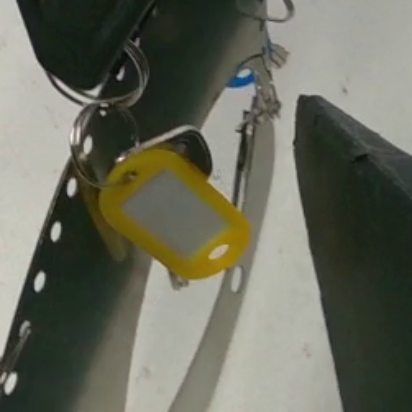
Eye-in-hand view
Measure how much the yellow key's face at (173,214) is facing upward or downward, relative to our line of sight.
down by 26 degrees
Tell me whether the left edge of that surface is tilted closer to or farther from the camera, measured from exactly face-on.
closer
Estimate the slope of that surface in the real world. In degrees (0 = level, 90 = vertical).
66 degrees
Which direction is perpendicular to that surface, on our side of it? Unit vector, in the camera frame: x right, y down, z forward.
[0.45, 0.39, -0.81]
